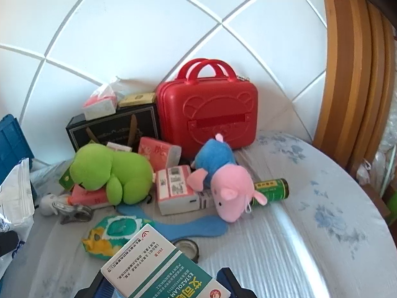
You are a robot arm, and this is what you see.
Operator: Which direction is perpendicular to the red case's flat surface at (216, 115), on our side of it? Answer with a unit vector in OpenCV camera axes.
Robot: [0.41, 0.39, -0.82]
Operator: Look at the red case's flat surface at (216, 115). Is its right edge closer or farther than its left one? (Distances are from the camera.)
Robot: Farther
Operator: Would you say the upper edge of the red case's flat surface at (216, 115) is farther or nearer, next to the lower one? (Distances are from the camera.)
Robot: Nearer
